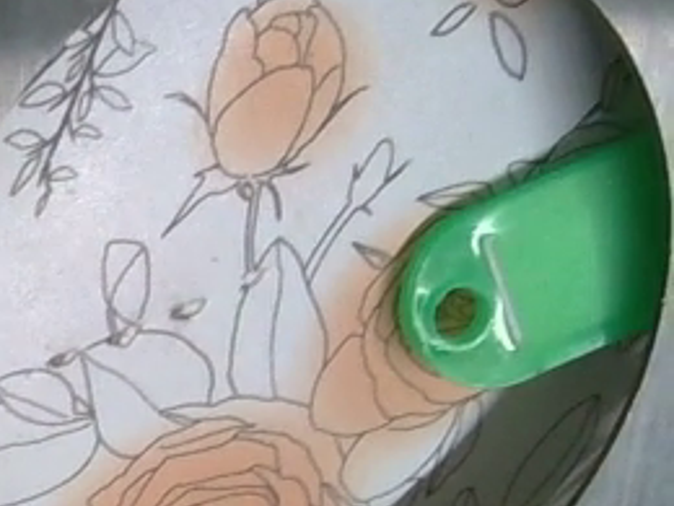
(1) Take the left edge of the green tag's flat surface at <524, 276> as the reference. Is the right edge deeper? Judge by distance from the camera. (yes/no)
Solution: Yes.
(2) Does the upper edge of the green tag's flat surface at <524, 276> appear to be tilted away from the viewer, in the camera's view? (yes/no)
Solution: No.
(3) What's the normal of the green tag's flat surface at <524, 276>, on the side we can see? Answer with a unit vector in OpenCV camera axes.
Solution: x=0.43, y=0.22, z=-0.88
